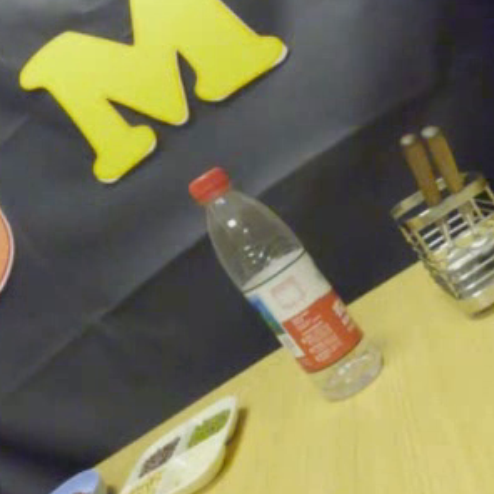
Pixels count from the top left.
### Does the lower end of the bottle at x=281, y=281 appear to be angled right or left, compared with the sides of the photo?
right

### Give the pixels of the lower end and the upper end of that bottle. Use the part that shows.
x=362, y=388 and x=201, y=174

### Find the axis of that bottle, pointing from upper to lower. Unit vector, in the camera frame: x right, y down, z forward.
(0.55, 0.84, -0.04)

